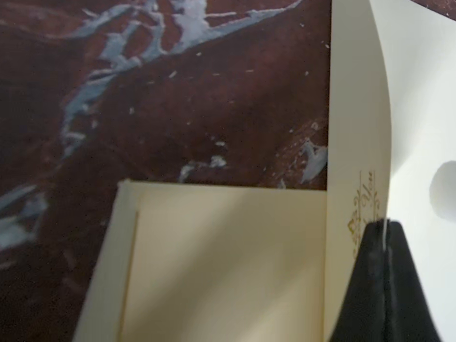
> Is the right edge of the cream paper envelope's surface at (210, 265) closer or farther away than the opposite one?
Farther away.
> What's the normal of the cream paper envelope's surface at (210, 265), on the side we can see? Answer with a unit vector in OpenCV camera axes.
[0.32, 0.03, -0.95]
